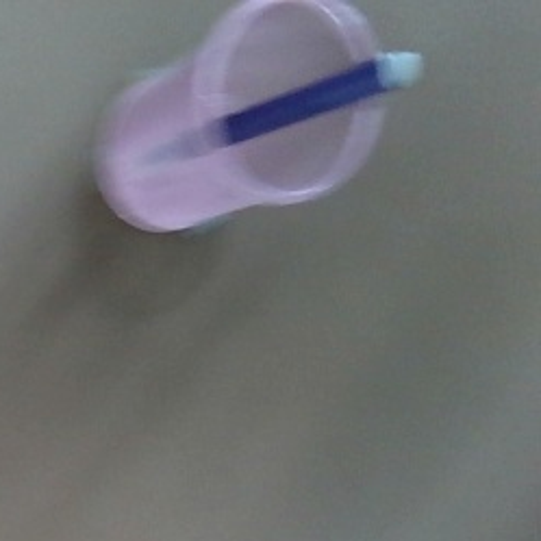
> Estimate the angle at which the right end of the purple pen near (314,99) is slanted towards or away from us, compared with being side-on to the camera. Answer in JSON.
{"direction": "away", "degrees": 10}
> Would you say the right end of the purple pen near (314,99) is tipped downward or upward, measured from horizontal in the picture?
Up
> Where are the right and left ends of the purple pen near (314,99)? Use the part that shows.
(422,60) and (219,133)
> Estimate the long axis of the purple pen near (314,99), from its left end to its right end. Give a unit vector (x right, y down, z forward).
(0.97, -0.24, 0.11)
